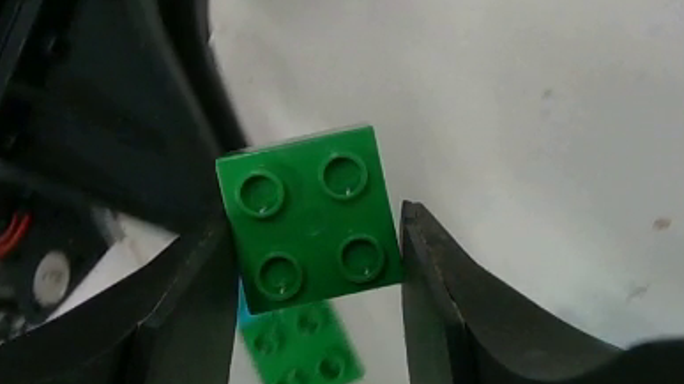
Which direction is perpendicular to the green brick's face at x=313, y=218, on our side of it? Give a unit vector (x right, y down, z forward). (0.09, 0.08, -0.99)
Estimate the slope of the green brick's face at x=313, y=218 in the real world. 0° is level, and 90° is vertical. 39°
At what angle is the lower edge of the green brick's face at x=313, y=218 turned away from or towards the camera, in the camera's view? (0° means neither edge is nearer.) 7° away
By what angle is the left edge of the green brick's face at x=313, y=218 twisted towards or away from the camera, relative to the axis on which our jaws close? 6° towards
